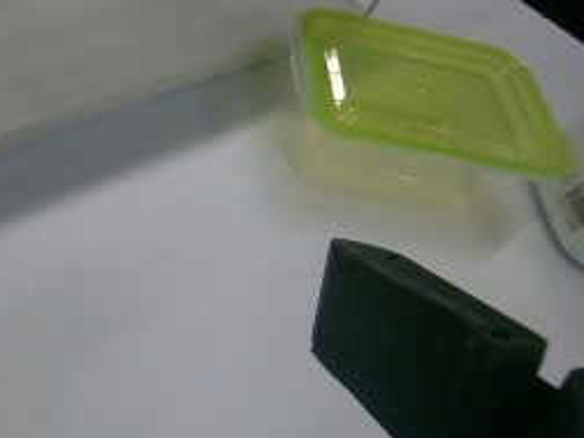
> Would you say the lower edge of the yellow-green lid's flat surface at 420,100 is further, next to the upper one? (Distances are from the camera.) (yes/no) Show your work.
Normal (right, down, forward): (0.47, -0.57, -0.67)
Result: no
